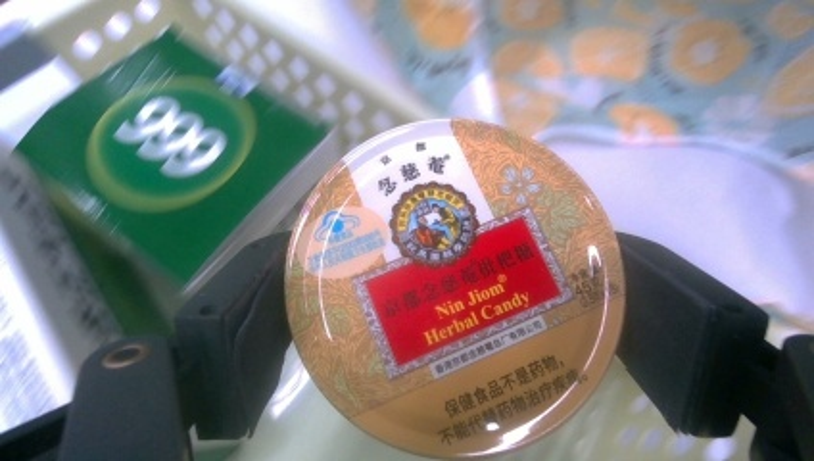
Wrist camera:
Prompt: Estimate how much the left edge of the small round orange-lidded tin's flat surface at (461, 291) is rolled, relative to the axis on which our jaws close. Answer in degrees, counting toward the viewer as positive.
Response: 0

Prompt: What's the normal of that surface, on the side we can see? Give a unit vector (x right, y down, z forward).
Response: (-0.01, -0.16, -0.99)

